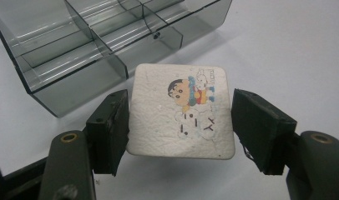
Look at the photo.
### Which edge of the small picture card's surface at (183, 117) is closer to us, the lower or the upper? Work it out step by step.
Normal (right, down, forward): (0.04, -0.40, -0.92)
Result: the lower edge

